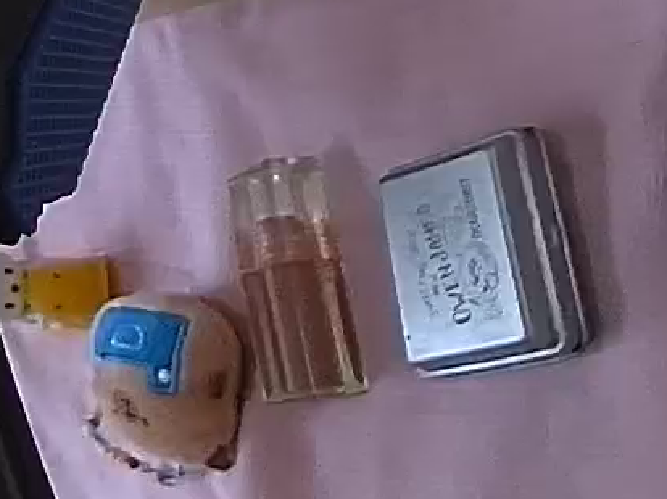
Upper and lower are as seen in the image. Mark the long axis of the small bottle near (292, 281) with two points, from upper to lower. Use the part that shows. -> (266, 160) and (321, 399)
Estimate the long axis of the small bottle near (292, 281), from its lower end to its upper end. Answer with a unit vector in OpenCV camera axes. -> (-0.20, -0.97, 0.14)
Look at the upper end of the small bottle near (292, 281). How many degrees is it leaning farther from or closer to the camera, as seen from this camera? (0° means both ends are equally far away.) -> 7 degrees farther from the camera
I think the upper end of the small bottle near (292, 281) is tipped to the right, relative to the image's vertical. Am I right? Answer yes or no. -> no
